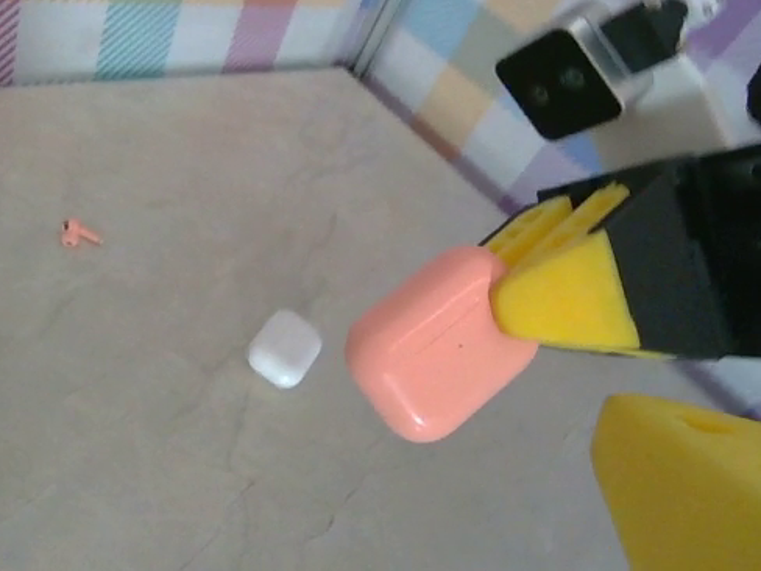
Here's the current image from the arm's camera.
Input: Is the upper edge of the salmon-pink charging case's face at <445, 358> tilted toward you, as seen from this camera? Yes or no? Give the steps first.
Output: Normal (right, down, forward): x=0.35, y=0.09, z=-0.93
Result: yes
